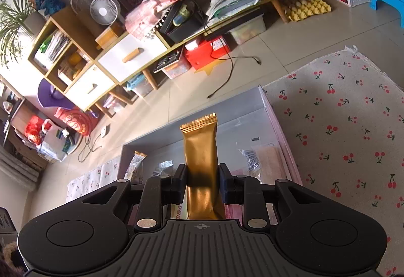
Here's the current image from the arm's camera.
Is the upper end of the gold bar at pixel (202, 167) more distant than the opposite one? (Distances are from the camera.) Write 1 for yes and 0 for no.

1

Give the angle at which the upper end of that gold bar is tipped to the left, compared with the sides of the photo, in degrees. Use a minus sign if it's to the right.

2

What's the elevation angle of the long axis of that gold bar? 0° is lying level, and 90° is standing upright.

12°

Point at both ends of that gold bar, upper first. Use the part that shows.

(200, 113) and (203, 220)

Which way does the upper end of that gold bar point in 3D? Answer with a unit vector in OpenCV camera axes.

(-0.03, -0.95, 0.32)

